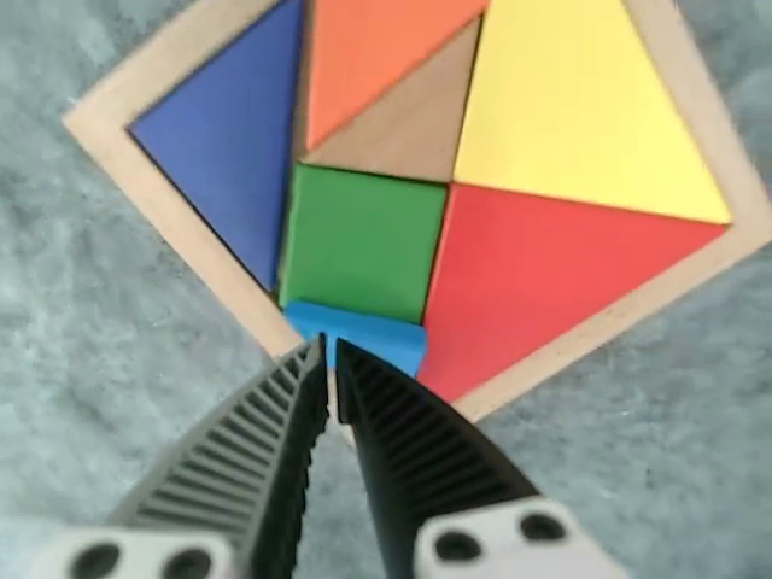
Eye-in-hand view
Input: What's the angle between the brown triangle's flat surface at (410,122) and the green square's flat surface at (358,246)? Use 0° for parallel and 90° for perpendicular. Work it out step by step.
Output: Normal (right, down, forward): [0.00, 0.39, -0.92]
Other normal: [0.01, 0.40, -0.92]
Result: 1 degree.
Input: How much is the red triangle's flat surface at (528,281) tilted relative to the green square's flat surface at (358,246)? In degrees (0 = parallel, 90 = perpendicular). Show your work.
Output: Normal (right, down, forward): [-0.01, 0.41, -0.91]
Other normal: [0.01, 0.40, -0.92]
Result: 1 degree.
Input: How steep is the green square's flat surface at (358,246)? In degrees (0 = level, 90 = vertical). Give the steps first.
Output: Normal (right, down, forward): [0.01, 0.40, -0.92]
Up: [-0.01, 0.41, -0.91]
Result: 1 degree.
